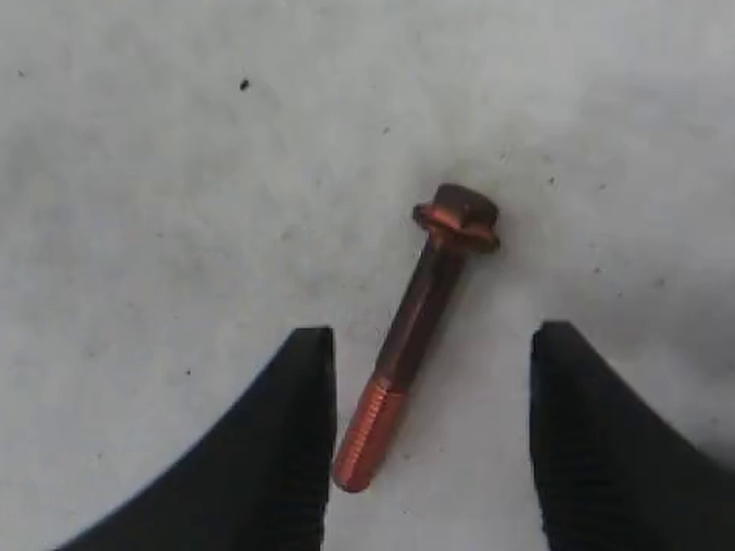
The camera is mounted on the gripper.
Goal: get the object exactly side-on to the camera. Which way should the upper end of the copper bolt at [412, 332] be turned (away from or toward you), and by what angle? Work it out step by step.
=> Ends: upper [471, 190]; lower [346, 491]
Axis, lower to upper (right, down, forward): [0.35, -0.87, -0.34]
Result: Turn it away from me by 23°.
